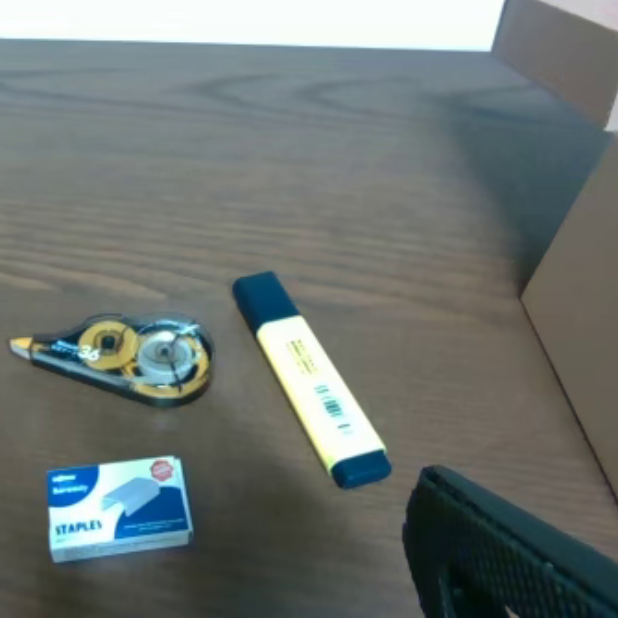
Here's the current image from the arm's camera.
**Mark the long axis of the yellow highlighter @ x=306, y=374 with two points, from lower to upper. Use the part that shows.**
x=368, y=485 and x=249, y=273

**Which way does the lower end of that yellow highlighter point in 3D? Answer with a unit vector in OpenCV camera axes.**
(0.42, 0.70, -0.58)

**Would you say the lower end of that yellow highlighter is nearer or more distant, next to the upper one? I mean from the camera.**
nearer

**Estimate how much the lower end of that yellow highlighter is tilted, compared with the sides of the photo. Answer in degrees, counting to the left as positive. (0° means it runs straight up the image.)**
-29

